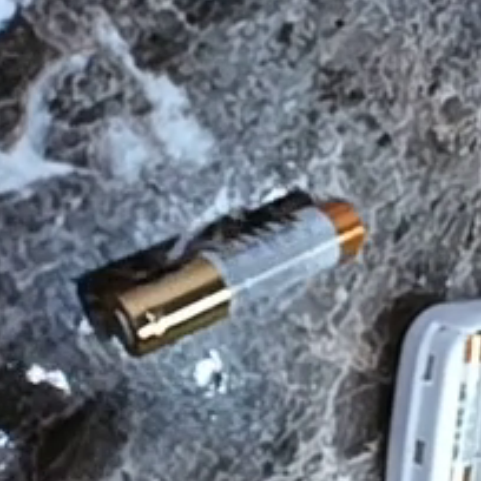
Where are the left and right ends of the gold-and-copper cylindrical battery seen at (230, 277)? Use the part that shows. (99, 336) and (360, 217)
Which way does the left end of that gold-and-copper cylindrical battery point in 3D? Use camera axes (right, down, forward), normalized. x=-0.79, y=0.34, z=-0.50
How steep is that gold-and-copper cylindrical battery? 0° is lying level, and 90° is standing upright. 1°
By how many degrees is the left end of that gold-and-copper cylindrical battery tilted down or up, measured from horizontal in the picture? Down by 25°
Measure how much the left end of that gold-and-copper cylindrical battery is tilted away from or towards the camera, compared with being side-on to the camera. Towards by 29°
